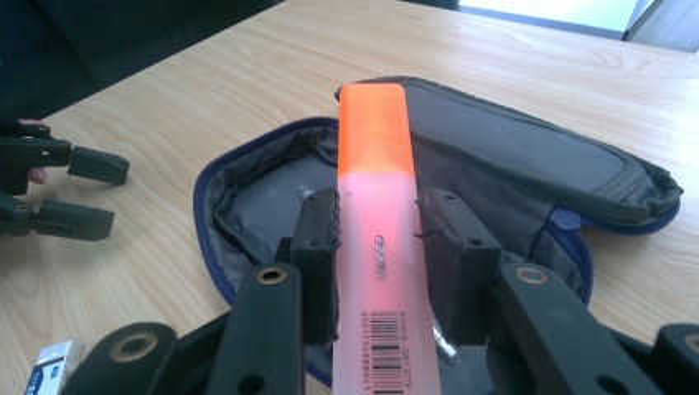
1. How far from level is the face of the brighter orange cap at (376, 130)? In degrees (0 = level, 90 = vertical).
16 degrees
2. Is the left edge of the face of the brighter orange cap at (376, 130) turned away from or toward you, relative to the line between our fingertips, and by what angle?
0 degrees
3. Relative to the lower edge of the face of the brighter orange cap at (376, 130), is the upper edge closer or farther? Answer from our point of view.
farther
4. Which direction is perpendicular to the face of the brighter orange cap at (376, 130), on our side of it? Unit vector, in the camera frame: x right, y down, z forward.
x=0.00, y=-0.48, z=-0.88
